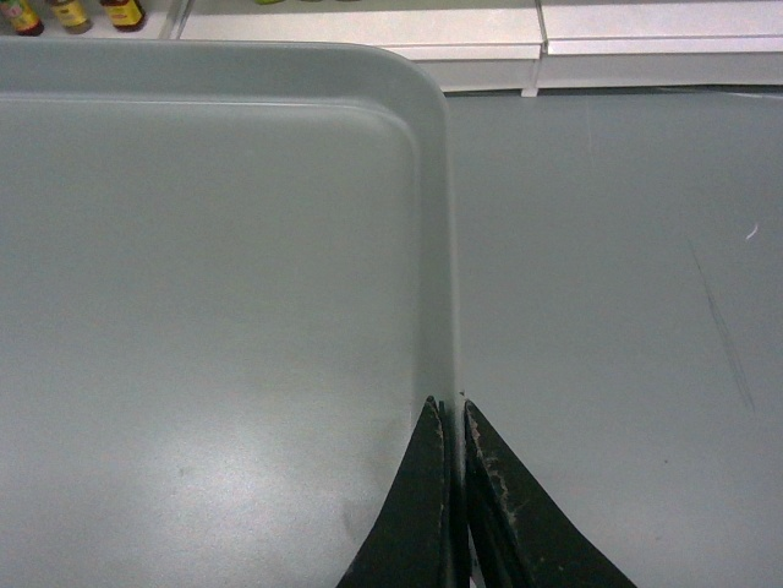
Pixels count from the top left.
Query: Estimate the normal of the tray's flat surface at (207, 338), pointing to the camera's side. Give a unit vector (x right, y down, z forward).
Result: [0.00, -0.51, -0.86]
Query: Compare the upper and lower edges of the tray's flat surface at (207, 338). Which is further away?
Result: the upper edge
